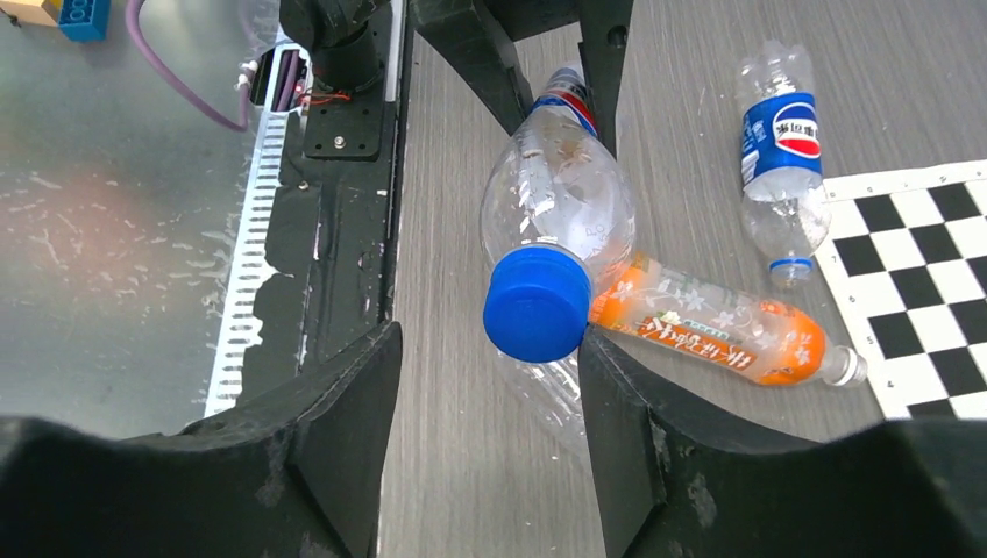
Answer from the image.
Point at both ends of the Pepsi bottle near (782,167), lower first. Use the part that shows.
(789,286) and (773,40)
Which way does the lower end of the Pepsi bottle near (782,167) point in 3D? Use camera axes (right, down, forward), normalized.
x=-0.10, y=0.96, z=-0.27
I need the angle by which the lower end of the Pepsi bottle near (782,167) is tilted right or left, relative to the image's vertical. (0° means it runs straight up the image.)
4° right
